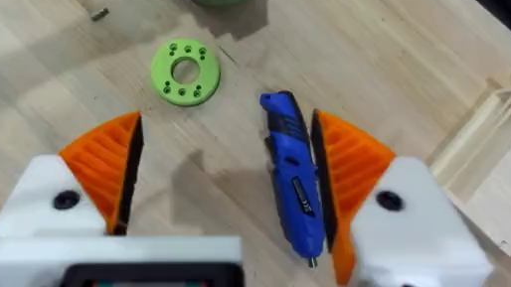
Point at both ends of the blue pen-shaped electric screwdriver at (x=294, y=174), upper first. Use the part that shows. (x=280, y=90) and (x=309, y=267)
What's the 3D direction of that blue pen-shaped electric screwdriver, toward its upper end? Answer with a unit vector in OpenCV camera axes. x=-0.14, y=-0.99, z=0.05
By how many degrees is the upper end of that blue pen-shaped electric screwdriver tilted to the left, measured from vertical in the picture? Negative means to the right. 9
